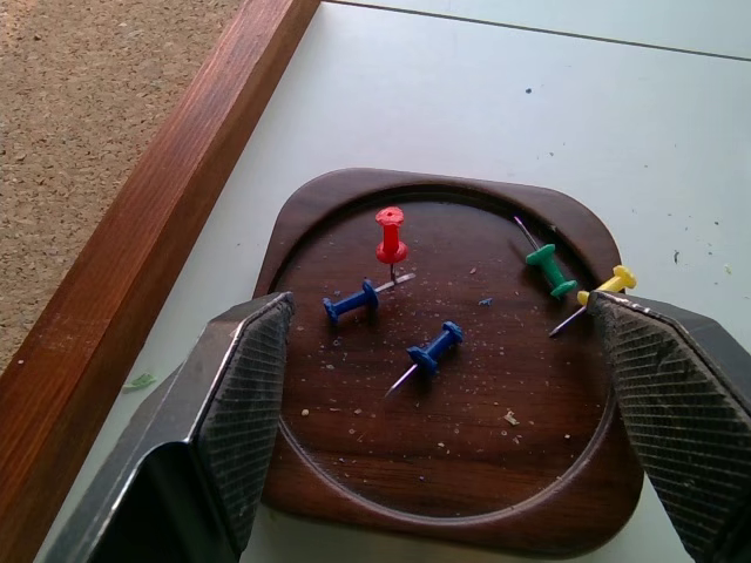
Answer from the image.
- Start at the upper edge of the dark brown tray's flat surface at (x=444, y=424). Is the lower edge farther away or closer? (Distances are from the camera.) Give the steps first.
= Normal (right, down, forward): (0.02, -0.48, -0.88)
Result: closer
